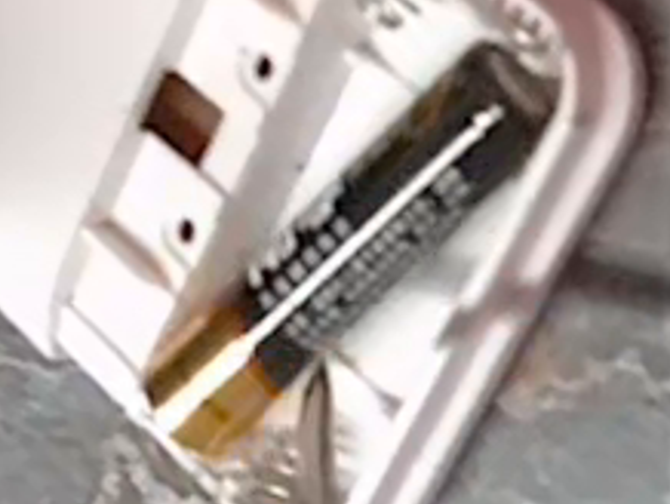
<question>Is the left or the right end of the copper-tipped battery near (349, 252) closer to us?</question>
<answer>the right end</answer>
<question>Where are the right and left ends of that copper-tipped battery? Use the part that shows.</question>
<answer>(531, 72) and (169, 429)</answer>
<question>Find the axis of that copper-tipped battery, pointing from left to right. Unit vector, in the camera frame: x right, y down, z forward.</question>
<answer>[0.67, -0.62, -0.42]</answer>
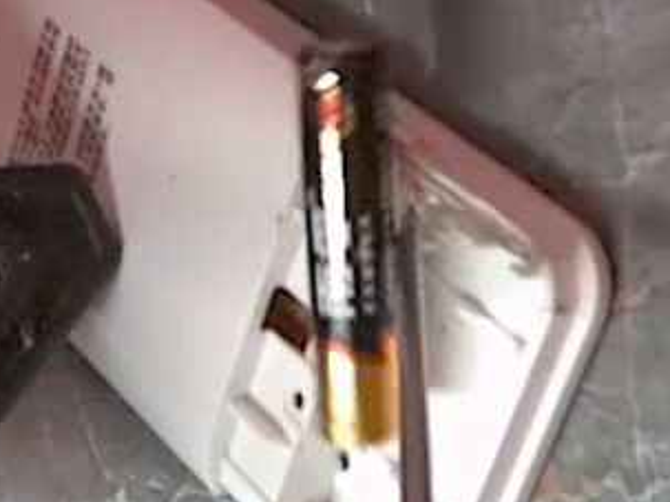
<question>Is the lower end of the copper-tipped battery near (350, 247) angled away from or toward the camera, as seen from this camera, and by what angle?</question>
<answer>toward the camera by 1 degree</answer>
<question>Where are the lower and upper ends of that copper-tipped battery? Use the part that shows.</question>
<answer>(358, 453) and (342, 42)</answer>
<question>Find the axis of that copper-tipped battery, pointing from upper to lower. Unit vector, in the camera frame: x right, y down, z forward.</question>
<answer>[0.04, 1.00, -0.02]</answer>
